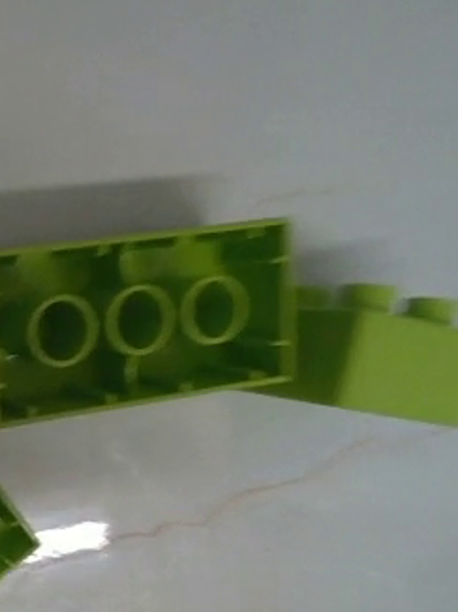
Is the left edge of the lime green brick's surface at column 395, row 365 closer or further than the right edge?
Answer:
closer
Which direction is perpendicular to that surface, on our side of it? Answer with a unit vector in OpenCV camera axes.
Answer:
x=0.64, y=0.06, z=-0.77
